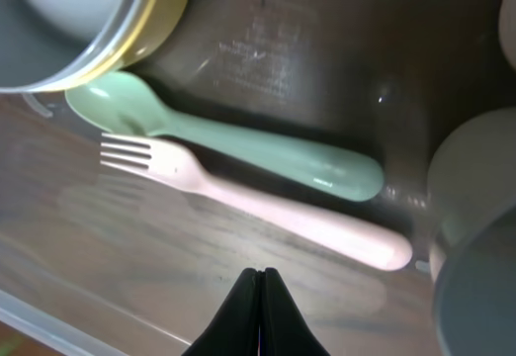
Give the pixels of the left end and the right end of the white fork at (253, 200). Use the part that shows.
(101, 139) and (409, 262)
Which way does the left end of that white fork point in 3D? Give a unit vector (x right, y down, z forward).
[-0.92, -0.36, 0.16]
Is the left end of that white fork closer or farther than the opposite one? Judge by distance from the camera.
Farther.
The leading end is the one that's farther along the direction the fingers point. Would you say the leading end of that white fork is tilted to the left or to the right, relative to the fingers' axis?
To the left.
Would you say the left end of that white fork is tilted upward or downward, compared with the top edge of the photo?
Upward.
